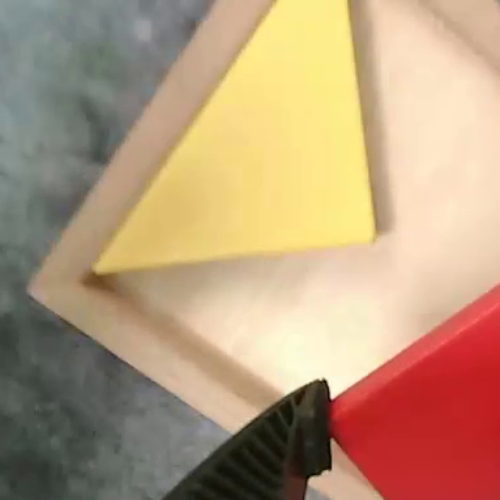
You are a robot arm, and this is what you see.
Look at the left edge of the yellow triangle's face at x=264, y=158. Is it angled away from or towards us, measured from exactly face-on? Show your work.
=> Normal (right, down, forward): (-0.25, 0.15, -0.96)
Result: away from us
